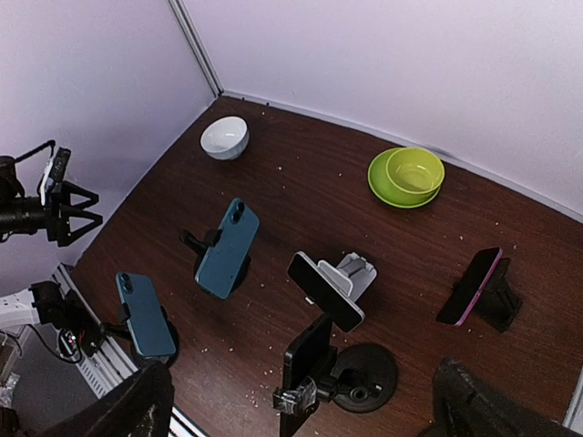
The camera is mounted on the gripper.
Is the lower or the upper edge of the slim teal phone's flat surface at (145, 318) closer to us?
Lower.
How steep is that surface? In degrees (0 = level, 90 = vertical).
69°.
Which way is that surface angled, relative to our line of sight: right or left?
Right.
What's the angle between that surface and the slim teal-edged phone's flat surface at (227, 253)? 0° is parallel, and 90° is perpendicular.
44°.
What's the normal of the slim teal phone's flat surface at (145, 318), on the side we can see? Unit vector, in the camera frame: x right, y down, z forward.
(0.74, -0.62, -0.26)
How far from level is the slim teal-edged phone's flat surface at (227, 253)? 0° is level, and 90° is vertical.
77°.
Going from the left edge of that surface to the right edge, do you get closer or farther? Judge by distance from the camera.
Farther.
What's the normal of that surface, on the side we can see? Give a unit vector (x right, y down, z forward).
(0.84, 0.07, -0.53)
